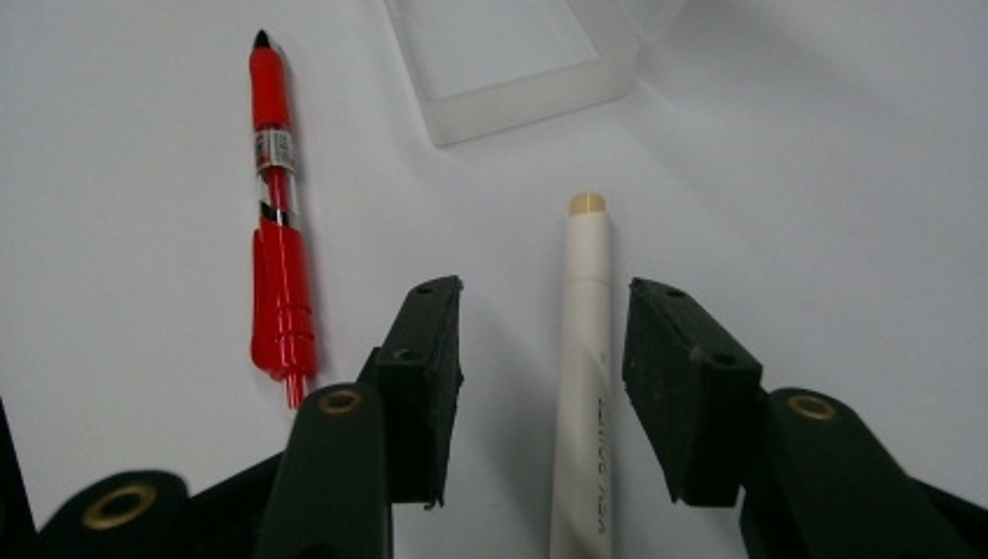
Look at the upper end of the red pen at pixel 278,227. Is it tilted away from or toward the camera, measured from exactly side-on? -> Away from the camera
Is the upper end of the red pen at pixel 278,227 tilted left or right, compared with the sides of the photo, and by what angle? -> Left by 4°
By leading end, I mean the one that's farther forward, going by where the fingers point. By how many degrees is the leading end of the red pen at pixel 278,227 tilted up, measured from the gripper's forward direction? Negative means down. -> 45
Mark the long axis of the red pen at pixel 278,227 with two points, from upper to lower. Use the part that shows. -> 266,31 and 290,409
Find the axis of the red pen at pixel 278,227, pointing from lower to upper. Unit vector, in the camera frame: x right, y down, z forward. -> [-0.24, -0.87, 0.43]
